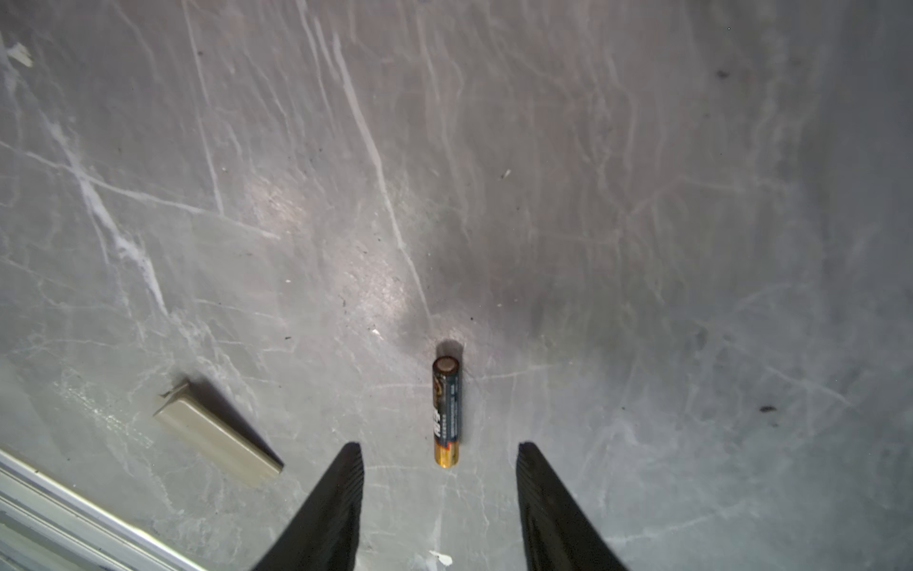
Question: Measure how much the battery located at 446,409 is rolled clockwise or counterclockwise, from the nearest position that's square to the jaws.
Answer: 1 deg counterclockwise.

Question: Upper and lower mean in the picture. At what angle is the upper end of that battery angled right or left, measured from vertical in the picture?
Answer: 0 deg.

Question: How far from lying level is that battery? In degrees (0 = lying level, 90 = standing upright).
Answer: 1 deg.

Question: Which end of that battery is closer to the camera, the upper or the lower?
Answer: The upper end.

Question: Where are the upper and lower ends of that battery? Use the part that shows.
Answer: 446,356 and 447,467

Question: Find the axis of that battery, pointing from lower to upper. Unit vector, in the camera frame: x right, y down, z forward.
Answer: [0.01, -0.92, -0.39]

